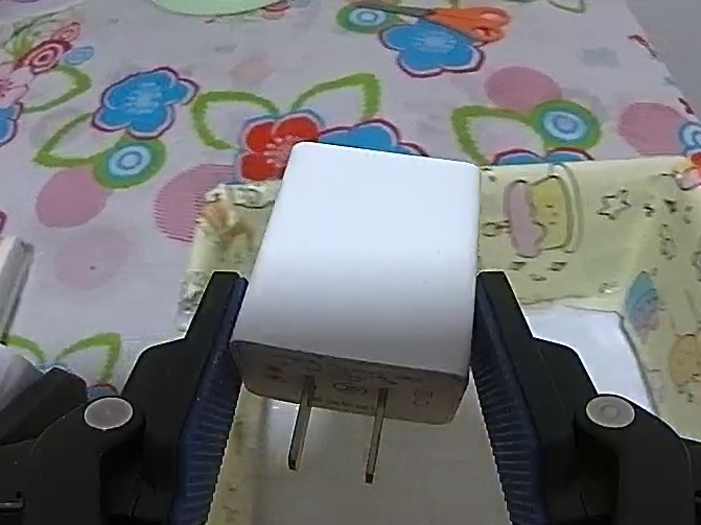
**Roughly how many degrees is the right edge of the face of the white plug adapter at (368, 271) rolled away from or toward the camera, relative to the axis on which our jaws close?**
Toward the camera by 1°.

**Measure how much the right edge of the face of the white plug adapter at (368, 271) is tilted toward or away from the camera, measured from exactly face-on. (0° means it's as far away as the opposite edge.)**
0°.

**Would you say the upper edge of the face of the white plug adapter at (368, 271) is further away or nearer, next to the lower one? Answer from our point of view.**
Further away.

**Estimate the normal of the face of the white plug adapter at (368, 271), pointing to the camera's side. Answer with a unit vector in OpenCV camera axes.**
[-0.02, -0.51, -0.86]

